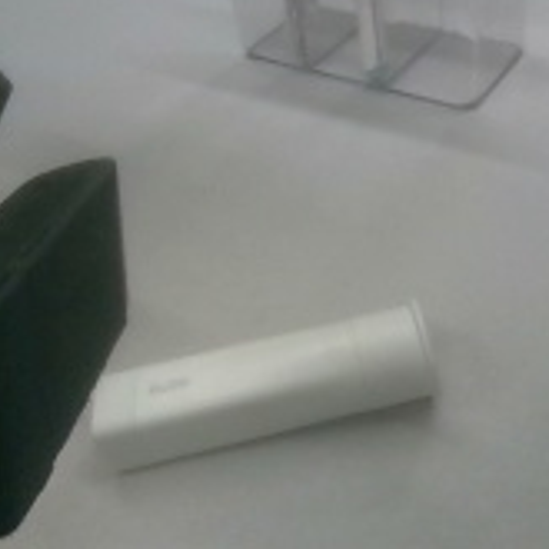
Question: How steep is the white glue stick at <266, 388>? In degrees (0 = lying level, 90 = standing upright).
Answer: 3 deg

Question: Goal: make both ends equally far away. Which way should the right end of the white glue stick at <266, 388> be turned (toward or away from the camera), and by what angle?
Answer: Turn it away from the camera by 8 deg

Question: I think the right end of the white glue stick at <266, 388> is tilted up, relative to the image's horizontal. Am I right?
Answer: Yep

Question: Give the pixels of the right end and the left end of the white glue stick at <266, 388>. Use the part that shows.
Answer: <430, 346> and <91, 433>

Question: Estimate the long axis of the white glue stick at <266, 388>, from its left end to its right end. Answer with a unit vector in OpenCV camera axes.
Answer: x=0.97, y=-0.24, z=-0.08

